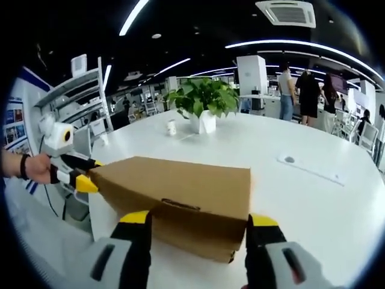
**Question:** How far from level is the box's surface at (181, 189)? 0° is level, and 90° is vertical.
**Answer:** 14 degrees

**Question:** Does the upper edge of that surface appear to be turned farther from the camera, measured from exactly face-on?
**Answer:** yes

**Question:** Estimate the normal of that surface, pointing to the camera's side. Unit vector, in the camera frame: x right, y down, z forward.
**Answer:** (-0.04, -0.98, -0.19)

